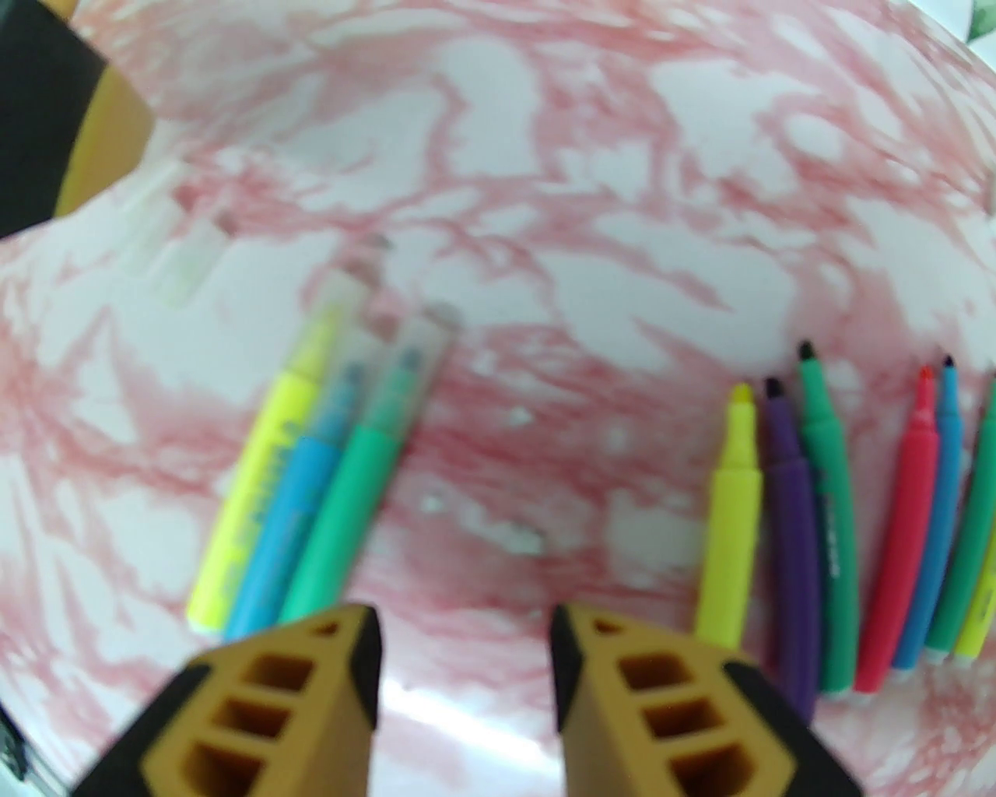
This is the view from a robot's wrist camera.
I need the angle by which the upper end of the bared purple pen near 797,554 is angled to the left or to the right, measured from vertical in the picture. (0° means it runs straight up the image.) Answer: To the left by 4°
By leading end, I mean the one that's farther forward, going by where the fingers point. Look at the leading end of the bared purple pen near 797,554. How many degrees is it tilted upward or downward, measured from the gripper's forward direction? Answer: Upward by 49°
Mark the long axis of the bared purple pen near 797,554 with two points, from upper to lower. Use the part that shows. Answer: 771,377 and 794,726
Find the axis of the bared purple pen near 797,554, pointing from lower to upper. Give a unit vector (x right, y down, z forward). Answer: [-0.14, -0.97, 0.19]
